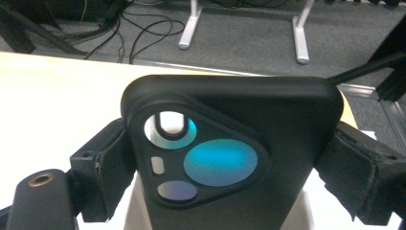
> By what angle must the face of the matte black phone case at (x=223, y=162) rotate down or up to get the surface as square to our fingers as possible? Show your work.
Normal (right, down, forward): [0.03, 0.50, -0.87]
Fingers: [-0.01, -0.31, 0.95]
Result: Turn it 12° up
